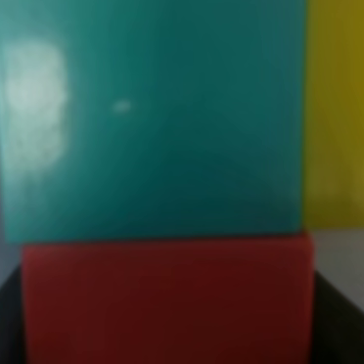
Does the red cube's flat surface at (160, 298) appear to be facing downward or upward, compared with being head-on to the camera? downward
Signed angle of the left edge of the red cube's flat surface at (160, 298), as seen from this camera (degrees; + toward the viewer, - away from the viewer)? 3
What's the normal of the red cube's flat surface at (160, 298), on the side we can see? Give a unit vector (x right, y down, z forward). (0.09, 0.28, -0.96)
